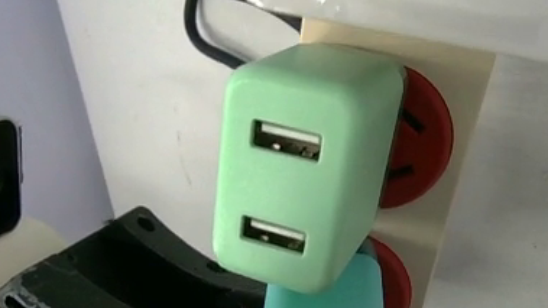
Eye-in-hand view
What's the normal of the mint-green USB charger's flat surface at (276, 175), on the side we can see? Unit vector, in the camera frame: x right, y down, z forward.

[-0.40, 0.22, -0.89]

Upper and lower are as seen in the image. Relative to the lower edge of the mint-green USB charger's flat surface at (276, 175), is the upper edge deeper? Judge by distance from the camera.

No

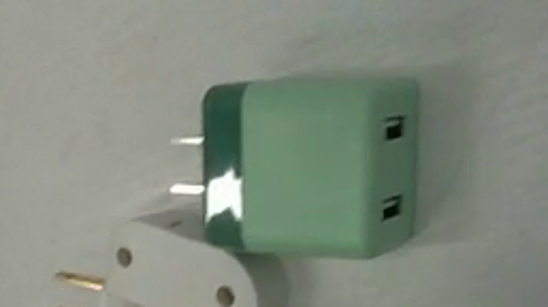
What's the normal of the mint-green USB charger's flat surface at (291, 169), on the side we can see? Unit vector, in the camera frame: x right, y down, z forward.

[-0.47, 0.09, -0.88]

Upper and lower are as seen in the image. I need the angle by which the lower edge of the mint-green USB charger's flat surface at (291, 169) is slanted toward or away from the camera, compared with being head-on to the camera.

Away from the camera by 7 degrees

